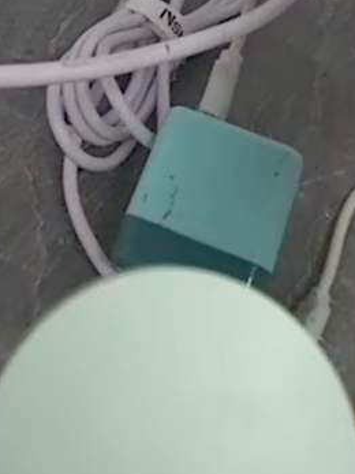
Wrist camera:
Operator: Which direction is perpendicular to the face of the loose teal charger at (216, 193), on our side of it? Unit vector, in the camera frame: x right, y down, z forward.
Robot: [0.00, -0.34, -0.94]
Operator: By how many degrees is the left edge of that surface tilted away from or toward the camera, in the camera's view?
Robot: Toward the camera by 2°.
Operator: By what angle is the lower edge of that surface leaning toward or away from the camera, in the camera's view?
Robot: Toward the camera by 22°.
